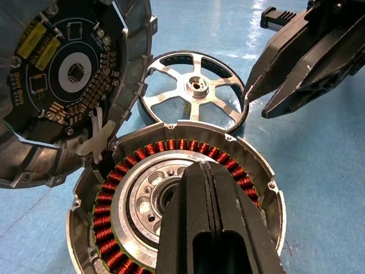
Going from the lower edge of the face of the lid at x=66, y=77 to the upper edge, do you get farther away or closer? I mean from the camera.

Closer.

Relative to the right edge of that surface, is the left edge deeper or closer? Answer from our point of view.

Closer.

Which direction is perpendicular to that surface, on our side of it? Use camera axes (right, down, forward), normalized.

[0.87, 0.42, -0.24]

